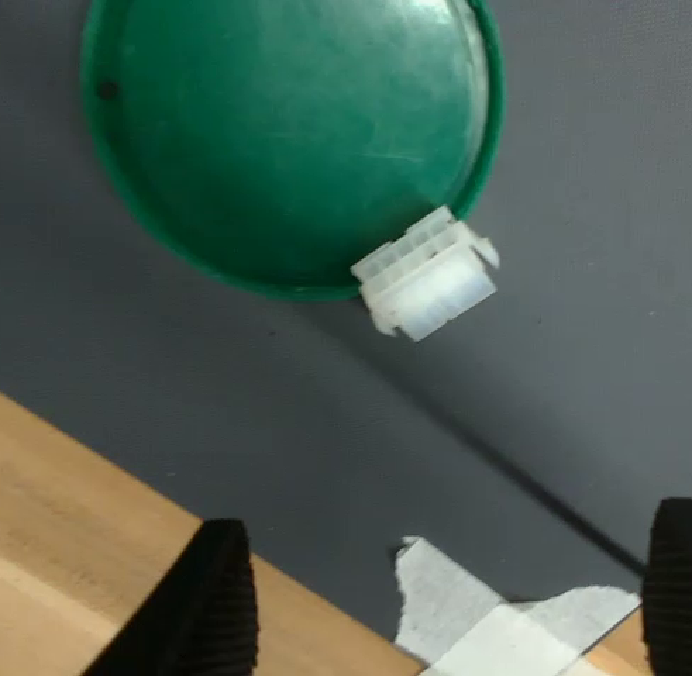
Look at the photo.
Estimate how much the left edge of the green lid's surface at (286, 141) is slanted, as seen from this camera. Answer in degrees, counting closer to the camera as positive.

-6

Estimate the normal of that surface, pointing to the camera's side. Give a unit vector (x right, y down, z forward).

[-0.04, 0.35, -0.94]

